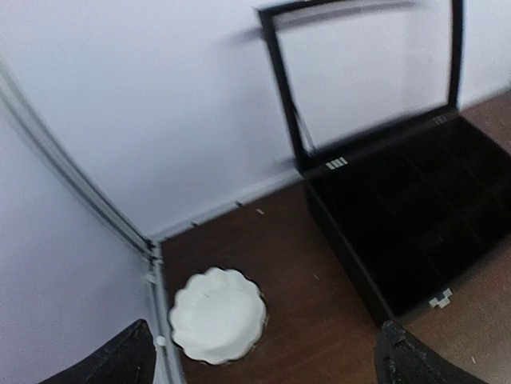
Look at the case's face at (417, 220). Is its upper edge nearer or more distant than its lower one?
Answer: more distant
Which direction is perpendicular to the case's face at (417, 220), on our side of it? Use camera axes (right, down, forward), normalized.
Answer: x=-0.25, y=-0.63, z=-0.74
